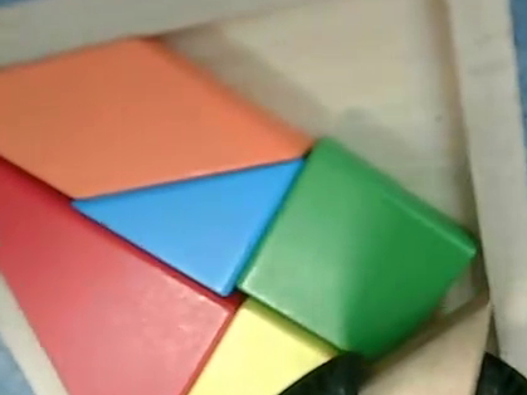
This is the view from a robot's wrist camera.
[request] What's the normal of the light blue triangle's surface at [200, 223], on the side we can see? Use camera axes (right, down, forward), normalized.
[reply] x=-0.33, y=0.32, z=-0.89
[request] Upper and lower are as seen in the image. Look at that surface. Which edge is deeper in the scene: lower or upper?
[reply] lower
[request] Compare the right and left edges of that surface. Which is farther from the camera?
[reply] left
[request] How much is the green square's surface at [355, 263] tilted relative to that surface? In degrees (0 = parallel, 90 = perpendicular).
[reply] 2 degrees
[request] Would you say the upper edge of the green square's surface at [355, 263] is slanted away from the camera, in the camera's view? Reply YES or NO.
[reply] NO
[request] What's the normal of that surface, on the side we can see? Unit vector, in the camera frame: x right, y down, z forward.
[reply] x=-0.30, y=0.33, z=-0.89
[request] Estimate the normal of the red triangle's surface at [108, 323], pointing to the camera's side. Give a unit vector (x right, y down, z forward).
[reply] x=-0.34, y=0.33, z=-0.88
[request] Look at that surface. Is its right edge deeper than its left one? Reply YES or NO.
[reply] NO
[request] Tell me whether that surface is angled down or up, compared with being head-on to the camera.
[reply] down
